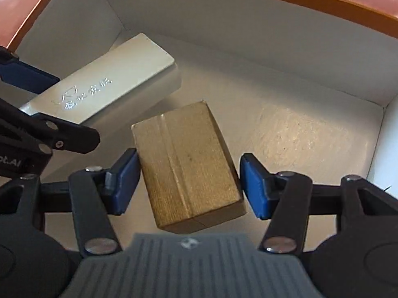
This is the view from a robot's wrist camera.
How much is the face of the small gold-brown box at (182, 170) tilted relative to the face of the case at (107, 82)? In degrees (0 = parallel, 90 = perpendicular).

10°

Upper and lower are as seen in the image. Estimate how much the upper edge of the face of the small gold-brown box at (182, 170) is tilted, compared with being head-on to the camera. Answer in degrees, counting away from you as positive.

13

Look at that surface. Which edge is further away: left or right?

the left edge

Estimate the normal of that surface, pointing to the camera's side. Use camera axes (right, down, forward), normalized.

x=-0.16, y=-0.28, z=-0.94

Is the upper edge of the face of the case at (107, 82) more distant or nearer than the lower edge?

more distant

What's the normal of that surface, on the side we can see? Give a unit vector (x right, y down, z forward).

x=-0.06, y=-0.41, z=-0.91

